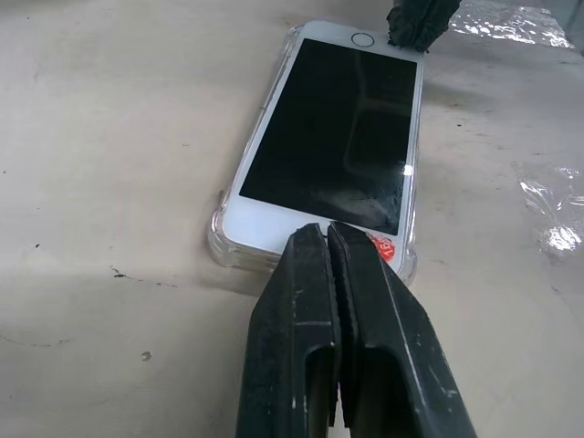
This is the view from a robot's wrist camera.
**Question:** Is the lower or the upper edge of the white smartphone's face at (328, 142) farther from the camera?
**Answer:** upper

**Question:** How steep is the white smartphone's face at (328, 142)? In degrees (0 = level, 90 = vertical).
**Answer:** 2 degrees

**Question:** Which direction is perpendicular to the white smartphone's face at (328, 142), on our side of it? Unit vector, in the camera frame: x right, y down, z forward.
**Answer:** [0.07, -0.55, -0.83]

